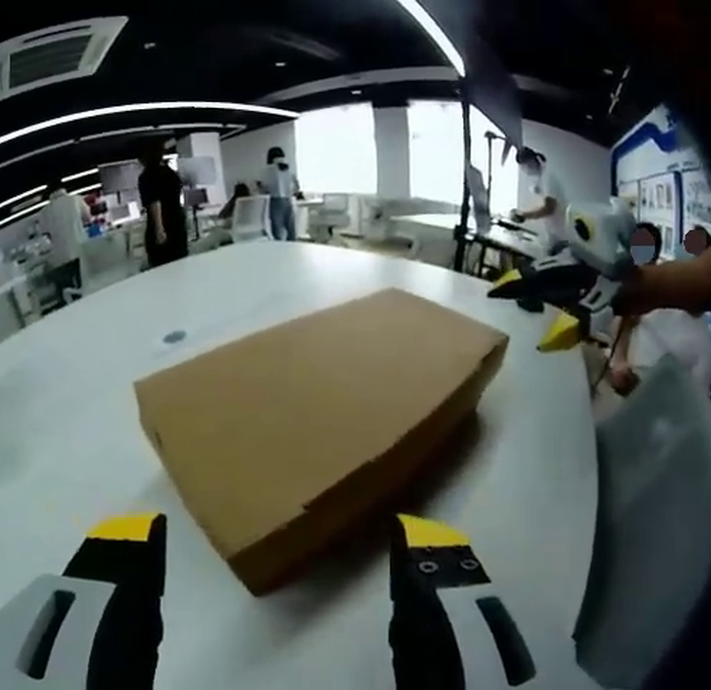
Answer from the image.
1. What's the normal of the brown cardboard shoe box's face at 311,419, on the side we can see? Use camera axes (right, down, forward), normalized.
x=0.05, y=-0.87, z=-0.49
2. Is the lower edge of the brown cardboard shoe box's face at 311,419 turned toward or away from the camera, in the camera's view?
toward the camera
